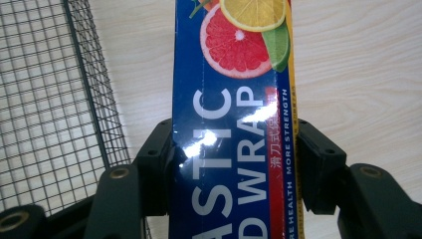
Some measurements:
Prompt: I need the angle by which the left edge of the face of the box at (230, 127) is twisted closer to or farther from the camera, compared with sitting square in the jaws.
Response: 1 degree farther from the camera

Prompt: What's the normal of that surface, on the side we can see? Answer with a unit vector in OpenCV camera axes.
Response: (-0.01, -0.17, -0.99)

